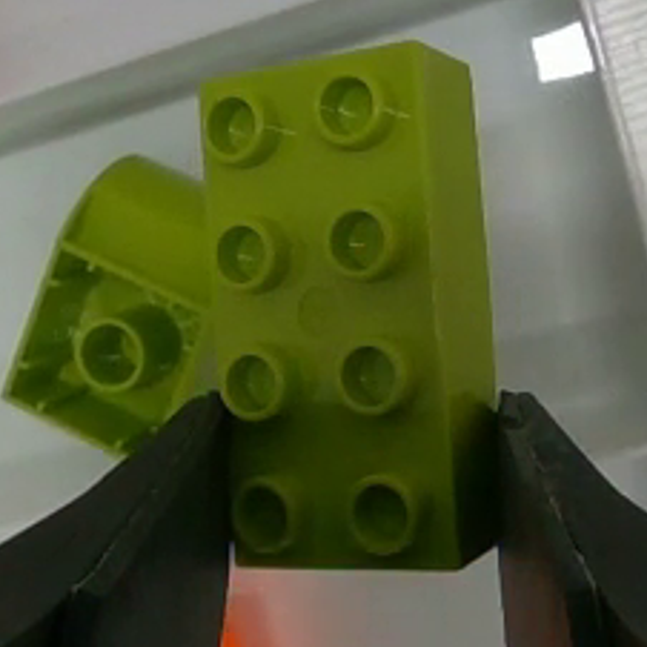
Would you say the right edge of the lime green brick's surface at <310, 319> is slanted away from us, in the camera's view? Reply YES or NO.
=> NO
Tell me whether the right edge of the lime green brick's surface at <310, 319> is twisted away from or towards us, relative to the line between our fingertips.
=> Towards
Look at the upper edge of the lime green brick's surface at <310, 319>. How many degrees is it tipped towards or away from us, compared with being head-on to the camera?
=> 1° away
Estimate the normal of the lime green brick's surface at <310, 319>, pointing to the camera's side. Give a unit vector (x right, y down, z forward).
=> (-0.36, -0.01, -0.93)
